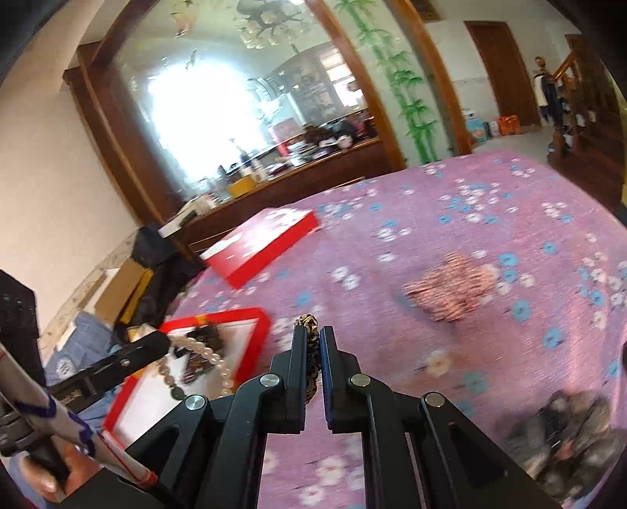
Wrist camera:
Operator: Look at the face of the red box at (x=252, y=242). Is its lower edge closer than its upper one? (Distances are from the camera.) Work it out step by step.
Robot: Normal (right, down, forward): (-0.38, -0.78, -0.50)
Result: Yes
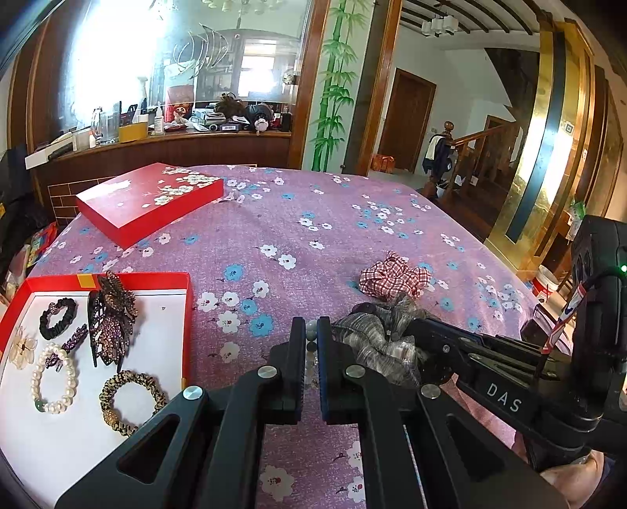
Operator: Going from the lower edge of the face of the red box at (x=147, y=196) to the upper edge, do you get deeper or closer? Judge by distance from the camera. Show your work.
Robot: Normal (right, down, forward): (0.21, -0.80, -0.57)
Result: Deeper
